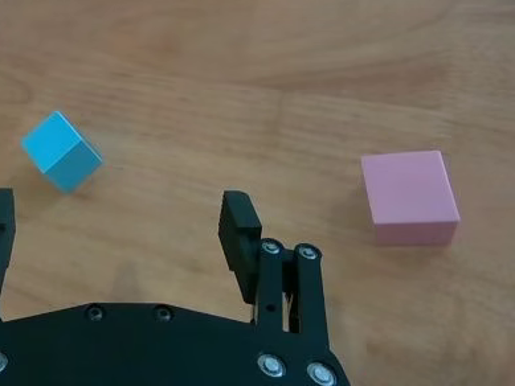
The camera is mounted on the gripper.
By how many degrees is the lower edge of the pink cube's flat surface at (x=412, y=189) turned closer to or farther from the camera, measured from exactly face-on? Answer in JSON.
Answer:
{"direction": "closer", "degrees": 22}
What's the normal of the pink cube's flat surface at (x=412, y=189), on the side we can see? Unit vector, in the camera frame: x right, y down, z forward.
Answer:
x=-0.16, y=-0.36, z=-0.92
